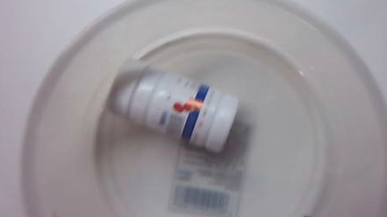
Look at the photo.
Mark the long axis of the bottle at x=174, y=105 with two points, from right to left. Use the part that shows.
x=231, y=126 and x=113, y=83
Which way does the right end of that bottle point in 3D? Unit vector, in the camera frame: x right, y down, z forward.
[0.94, 0.35, -0.01]
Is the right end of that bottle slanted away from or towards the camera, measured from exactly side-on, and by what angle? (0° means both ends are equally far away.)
towards by 3 degrees
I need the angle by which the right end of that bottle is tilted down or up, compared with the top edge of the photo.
down by 20 degrees
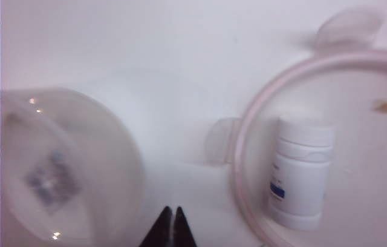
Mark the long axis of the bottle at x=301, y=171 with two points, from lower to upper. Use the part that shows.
x=294, y=229 and x=307, y=117
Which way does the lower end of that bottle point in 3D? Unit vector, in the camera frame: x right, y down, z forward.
[-0.04, 0.96, 0.26]
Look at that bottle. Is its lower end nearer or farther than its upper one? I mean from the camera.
farther
